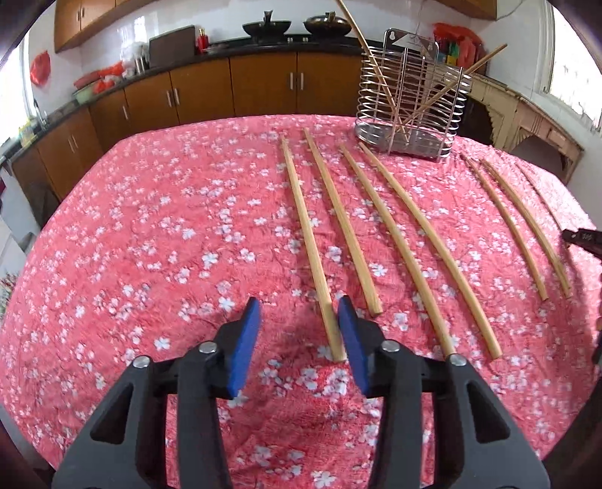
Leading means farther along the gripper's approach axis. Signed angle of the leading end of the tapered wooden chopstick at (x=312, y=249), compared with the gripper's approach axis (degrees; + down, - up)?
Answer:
-34
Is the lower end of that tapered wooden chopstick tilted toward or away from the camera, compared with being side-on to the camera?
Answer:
Toward
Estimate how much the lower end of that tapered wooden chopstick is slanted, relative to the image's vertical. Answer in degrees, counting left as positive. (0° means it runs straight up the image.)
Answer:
-14
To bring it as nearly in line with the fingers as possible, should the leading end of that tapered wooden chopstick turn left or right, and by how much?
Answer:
Turn it right by 11°
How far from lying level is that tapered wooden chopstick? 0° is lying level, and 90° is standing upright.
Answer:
0°
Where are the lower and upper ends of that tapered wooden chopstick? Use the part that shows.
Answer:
(x=339, y=361) and (x=282, y=137)
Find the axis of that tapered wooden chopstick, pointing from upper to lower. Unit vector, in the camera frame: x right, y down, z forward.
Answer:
(0.16, 0.75, -0.64)
